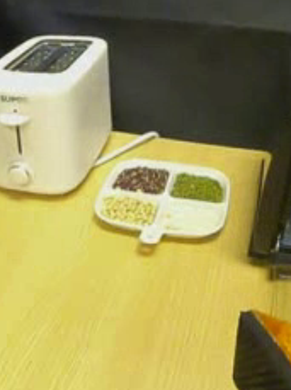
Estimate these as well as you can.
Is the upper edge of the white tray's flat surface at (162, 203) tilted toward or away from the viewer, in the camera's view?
Away
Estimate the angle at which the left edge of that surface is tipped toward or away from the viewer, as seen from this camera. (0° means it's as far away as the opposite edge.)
5 deg toward
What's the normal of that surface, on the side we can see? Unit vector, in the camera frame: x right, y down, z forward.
[0.04, -0.80, -0.60]
